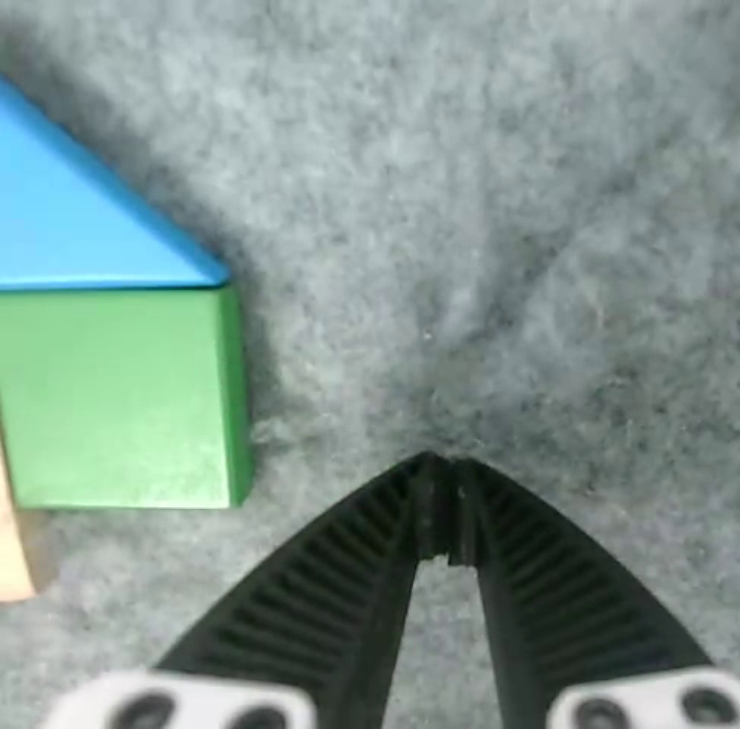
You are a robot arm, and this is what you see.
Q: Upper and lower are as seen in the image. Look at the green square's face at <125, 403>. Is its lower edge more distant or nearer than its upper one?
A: More distant.
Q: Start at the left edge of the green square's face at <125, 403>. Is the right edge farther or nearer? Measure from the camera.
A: Nearer.
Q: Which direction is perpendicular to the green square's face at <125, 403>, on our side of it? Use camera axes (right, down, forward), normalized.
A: x=-0.19, y=0.26, z=-0.95
